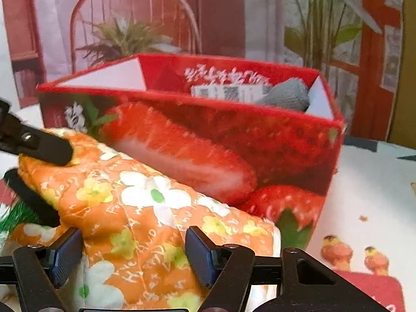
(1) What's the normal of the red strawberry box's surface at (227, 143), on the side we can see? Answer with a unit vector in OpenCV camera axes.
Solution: [-0.33, 0.43, -0.84]
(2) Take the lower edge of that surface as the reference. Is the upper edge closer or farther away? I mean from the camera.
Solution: closer
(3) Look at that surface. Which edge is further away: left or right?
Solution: left
